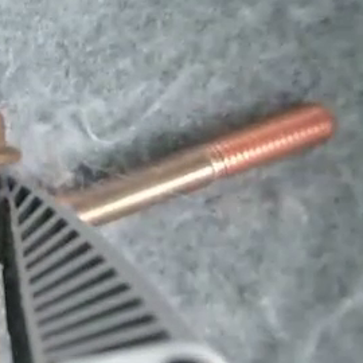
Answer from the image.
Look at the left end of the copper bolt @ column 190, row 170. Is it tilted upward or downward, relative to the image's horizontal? down
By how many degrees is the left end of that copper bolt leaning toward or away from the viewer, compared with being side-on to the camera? 19° toward
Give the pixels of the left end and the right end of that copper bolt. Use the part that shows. column 64, row 216 and column 333, row 118
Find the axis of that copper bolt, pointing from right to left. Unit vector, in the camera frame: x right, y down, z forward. [-0.89, 0.36, -0.29]
